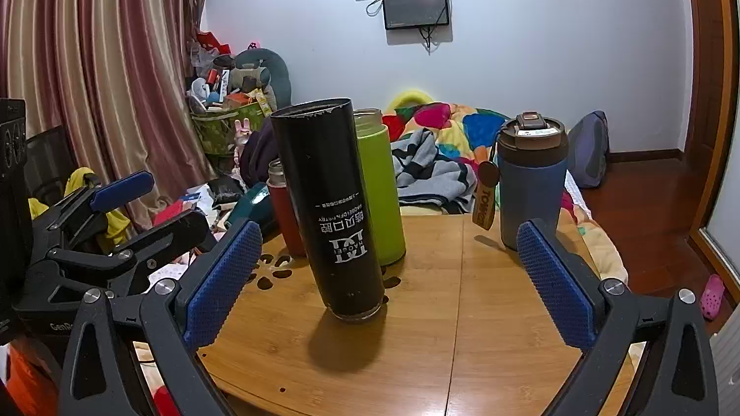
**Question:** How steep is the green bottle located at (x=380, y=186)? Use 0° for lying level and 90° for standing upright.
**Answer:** 88 degrees

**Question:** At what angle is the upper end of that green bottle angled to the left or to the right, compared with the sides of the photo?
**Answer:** 9 degrees to the left

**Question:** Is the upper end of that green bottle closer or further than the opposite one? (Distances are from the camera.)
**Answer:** closer

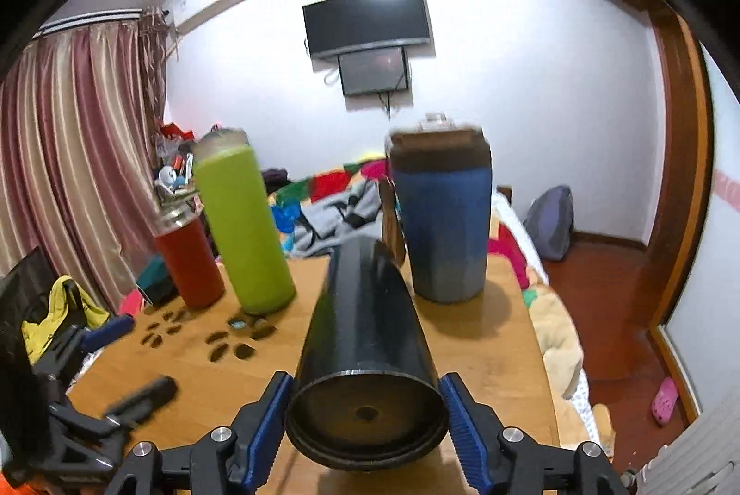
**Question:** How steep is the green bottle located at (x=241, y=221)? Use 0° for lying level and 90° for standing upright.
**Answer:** 88 degrees

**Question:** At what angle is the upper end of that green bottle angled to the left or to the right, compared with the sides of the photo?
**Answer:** 17 degrees to the left

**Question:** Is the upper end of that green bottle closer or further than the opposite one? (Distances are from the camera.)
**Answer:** closer

